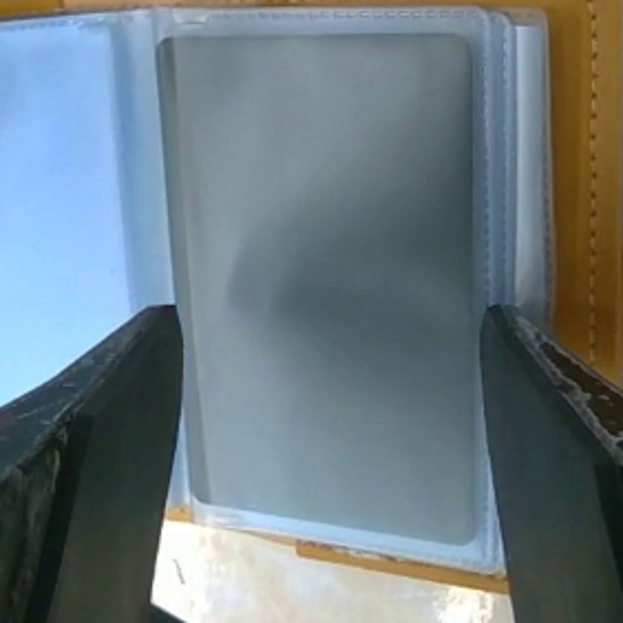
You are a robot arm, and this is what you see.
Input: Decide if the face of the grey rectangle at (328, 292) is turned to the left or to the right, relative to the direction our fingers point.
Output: left
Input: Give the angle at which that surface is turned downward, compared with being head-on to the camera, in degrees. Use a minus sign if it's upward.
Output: 16
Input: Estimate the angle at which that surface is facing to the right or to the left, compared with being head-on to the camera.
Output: left by 24°
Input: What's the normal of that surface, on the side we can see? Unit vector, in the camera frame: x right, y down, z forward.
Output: x=-0.41, y=0.27, z=-0.87
